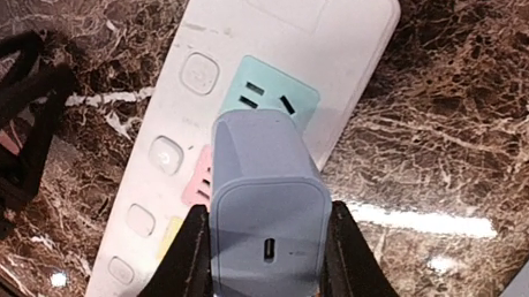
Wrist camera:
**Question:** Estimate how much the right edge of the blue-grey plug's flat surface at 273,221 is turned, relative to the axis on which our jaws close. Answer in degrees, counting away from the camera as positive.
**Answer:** 8

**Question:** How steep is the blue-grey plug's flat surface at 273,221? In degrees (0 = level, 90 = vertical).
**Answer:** 26°.

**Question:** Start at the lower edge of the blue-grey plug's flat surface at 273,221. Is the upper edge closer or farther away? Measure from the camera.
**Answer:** Closer.

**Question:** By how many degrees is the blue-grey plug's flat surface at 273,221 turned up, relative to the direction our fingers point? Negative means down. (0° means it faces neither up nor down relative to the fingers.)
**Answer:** 22

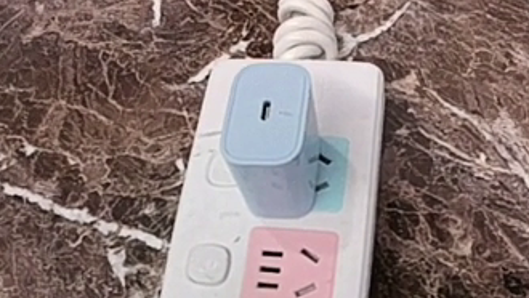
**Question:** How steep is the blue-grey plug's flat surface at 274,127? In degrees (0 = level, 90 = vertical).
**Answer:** 1°.

